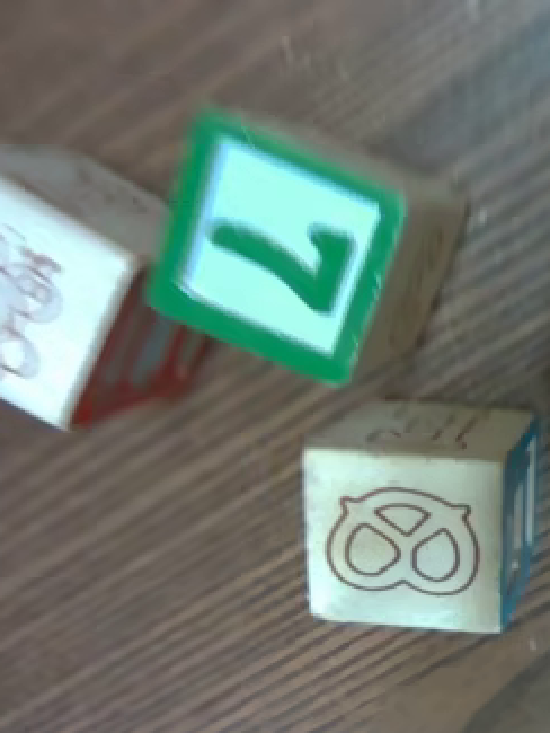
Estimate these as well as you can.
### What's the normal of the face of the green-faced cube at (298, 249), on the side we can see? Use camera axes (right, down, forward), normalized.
(-0.47, 0.20, -0.86)

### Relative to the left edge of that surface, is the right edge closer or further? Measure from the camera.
closer

